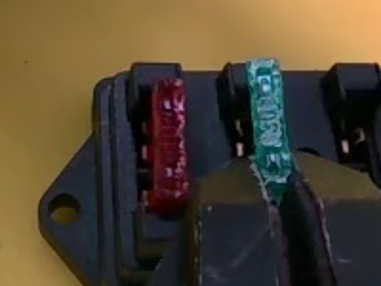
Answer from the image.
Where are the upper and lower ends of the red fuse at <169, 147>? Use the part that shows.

<166, 79> and <171, 216>

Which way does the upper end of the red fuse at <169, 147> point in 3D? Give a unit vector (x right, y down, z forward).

x=-0.04, y=-0.91, z=0.41

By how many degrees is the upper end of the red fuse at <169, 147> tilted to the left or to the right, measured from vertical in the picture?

Left by 2 degrees.

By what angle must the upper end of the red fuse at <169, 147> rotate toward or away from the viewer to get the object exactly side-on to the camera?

Turn it toward the viewer by 24 degrees.

